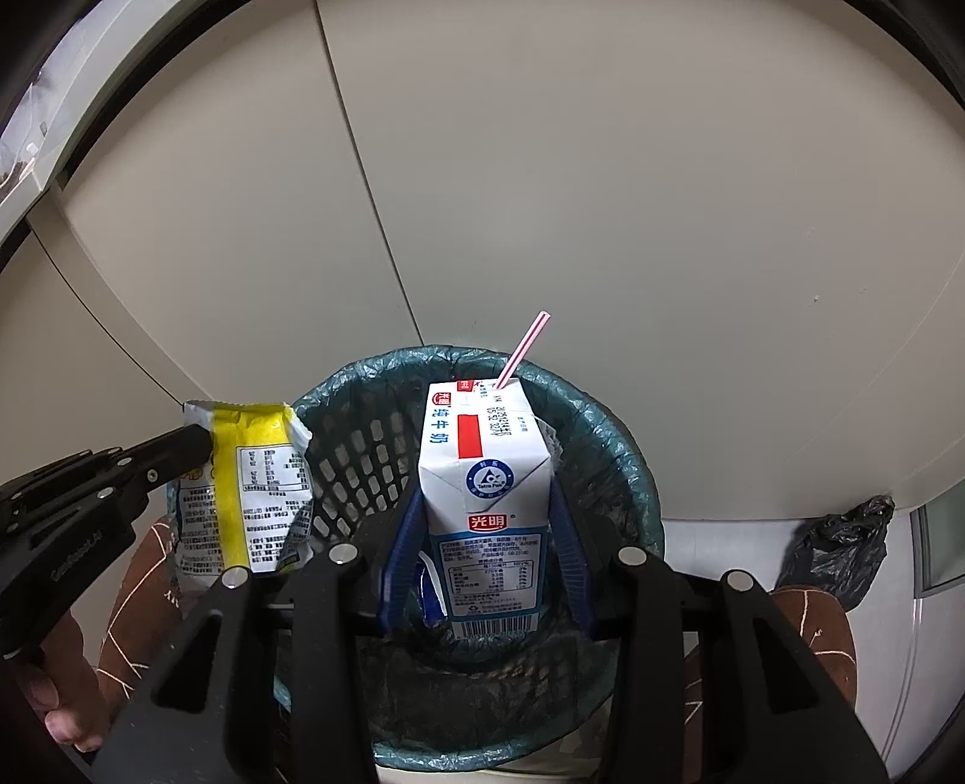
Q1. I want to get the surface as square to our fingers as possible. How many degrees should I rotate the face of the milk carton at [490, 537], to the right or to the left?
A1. turn it left by 6 degrees

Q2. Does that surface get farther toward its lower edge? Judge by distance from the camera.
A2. yes

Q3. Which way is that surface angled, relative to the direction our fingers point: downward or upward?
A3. down

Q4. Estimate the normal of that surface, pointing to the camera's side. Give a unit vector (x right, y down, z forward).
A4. [0.09, 0.40, -0.91]

